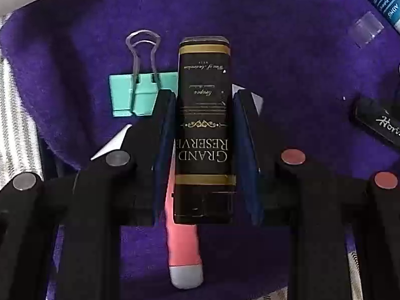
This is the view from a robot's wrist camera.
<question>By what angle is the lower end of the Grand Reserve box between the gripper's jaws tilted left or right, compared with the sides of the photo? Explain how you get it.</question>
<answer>Ends: lower (204, 224); upper (204, 35)
Result: 0°</answer>
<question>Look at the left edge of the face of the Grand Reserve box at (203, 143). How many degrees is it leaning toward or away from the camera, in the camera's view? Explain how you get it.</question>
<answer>Normal (right, down, forward): (-0.06, -0.09, -0.99)
Result: away from the camera by 3°</answer>
